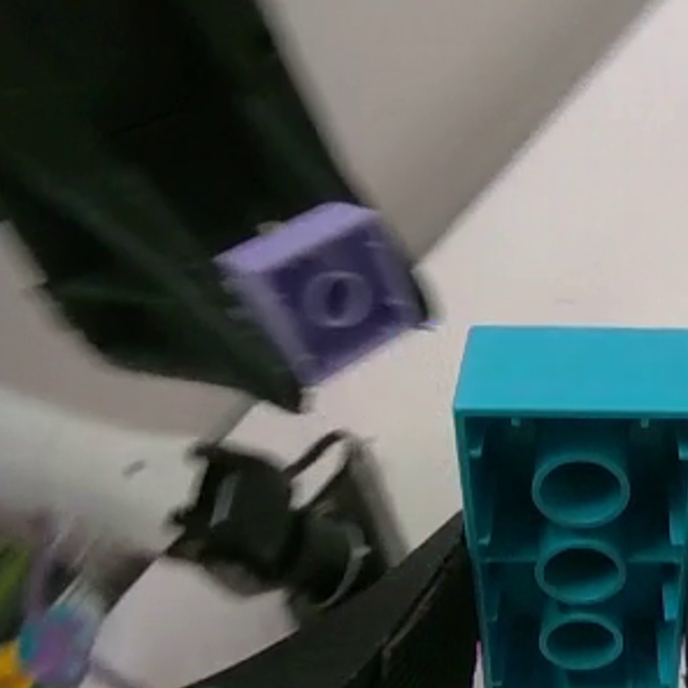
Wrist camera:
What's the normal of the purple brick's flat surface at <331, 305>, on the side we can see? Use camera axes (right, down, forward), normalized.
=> (0.35, 0.25, -0.90)
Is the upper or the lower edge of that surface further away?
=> lower
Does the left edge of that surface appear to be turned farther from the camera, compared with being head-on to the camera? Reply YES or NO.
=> NO
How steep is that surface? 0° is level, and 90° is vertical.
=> 89 deg
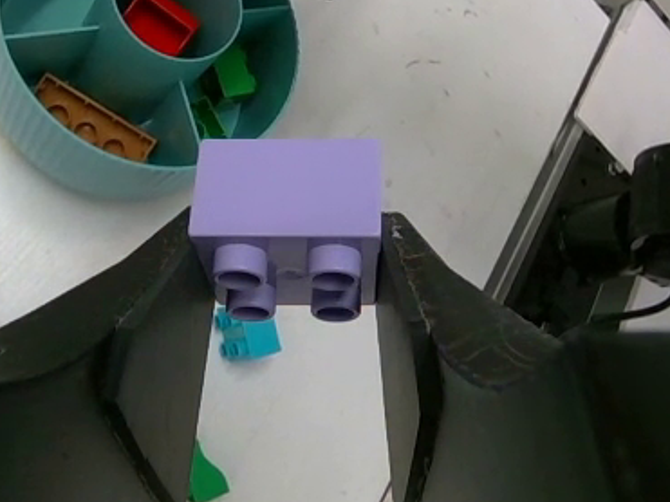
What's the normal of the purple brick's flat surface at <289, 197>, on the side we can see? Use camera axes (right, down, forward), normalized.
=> (-0.02, -0.36, -0.93)
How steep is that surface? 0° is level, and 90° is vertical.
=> 33 deg
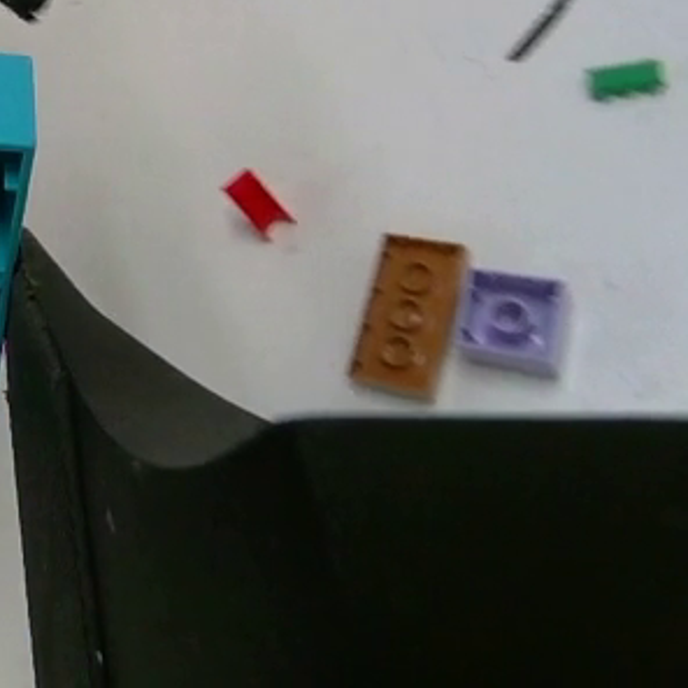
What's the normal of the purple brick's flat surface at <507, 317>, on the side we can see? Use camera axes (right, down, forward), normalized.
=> (-0.26, -0.20, -0.94)
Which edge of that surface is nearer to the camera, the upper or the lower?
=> lower
